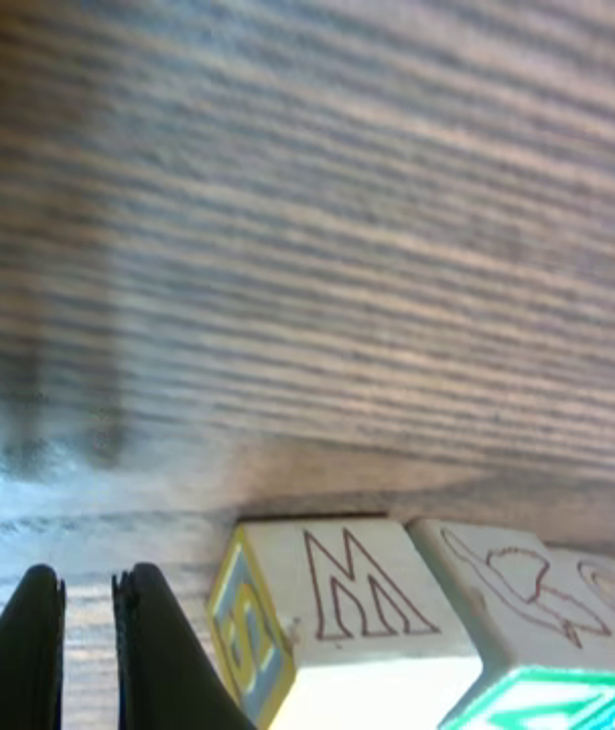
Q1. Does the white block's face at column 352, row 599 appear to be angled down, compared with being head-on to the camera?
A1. no

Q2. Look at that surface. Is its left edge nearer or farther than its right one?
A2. nearer

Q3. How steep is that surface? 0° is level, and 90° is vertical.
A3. 84°

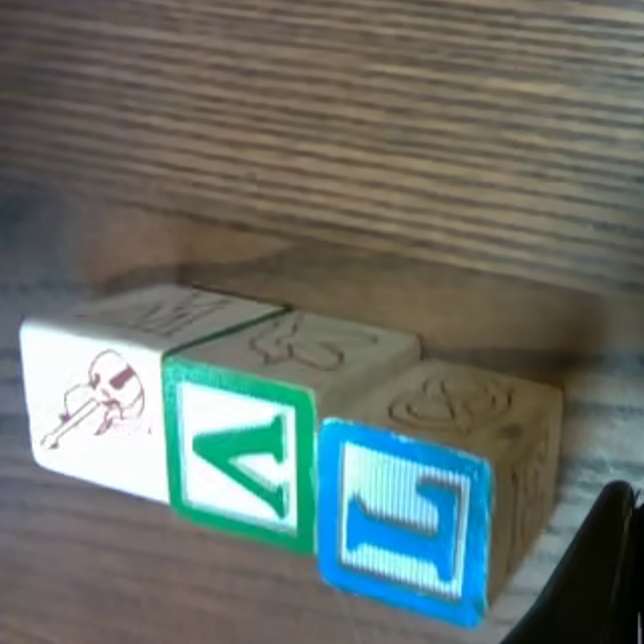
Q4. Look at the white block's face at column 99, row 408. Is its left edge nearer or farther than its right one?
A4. farther

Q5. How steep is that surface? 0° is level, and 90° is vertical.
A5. 0°

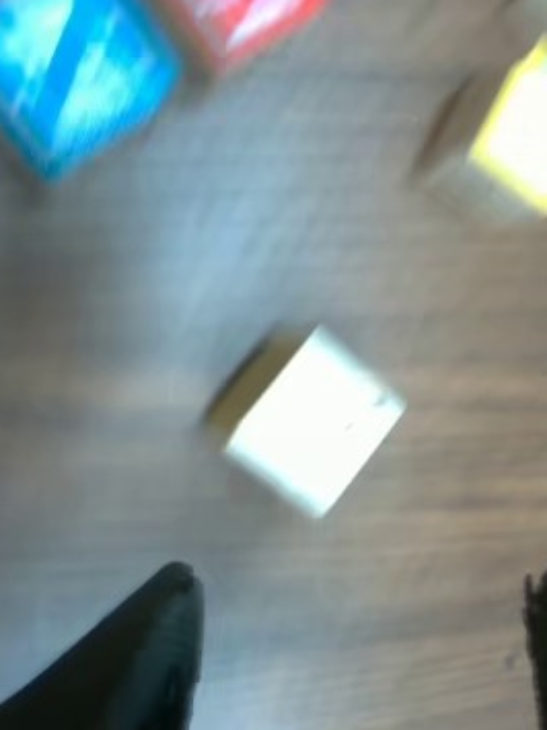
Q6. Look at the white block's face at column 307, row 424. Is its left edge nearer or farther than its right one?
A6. nearer

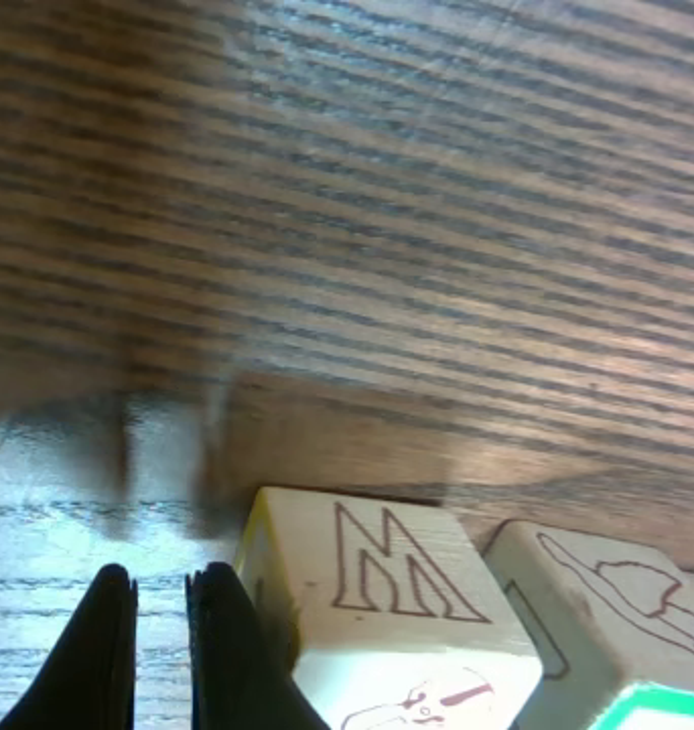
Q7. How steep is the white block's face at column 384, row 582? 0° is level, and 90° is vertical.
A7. 88°

